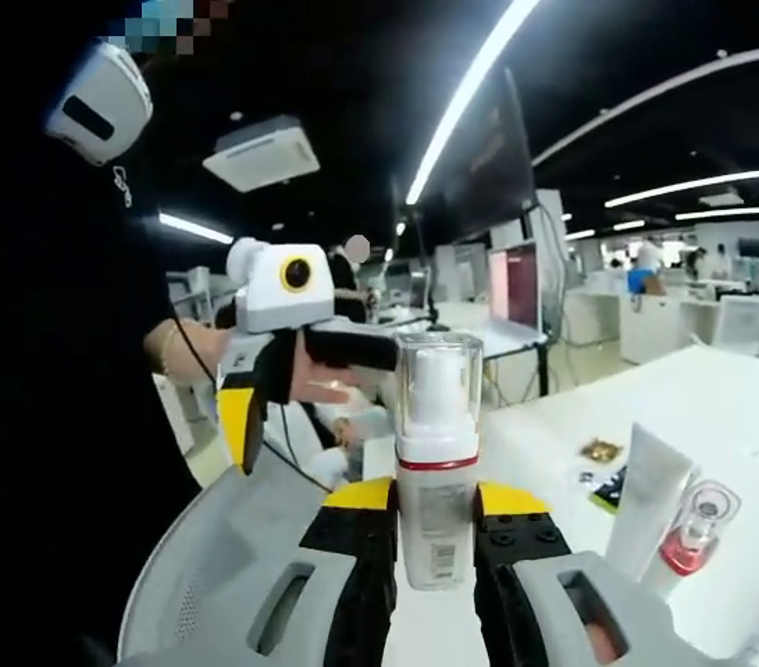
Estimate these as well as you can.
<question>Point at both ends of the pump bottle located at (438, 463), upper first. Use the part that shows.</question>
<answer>(437, 332) and (438, 591)</answer>
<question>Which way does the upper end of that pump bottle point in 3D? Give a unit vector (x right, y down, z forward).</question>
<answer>(-0.01, -1.00, 0.00)</answer>
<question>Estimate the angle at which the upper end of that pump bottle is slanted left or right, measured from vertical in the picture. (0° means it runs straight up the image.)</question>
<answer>0°</answer>
